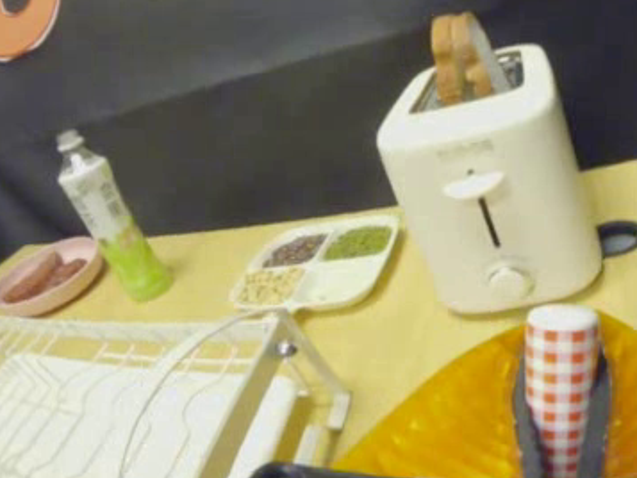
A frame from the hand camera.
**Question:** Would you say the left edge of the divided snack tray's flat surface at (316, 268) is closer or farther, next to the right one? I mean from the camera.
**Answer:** farther

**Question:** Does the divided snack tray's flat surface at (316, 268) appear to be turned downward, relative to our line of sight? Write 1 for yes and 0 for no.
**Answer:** 0

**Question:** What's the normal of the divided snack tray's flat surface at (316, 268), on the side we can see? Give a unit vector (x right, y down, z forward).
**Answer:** (-0.37, -0.84, -0.39)

